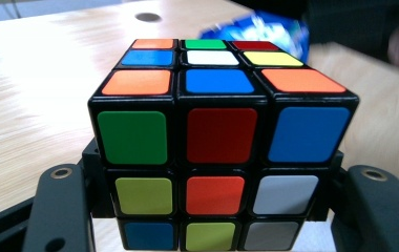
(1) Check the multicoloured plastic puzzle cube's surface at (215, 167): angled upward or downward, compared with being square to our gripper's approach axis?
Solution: down
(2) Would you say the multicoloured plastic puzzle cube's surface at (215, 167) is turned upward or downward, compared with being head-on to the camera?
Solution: down
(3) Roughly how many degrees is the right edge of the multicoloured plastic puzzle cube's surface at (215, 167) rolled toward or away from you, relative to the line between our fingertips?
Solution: toward by 1°
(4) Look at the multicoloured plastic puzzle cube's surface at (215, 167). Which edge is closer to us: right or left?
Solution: left
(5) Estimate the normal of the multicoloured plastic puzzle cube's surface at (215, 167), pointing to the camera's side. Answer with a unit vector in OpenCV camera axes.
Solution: x=0.07, y=0.51, z=-0.86
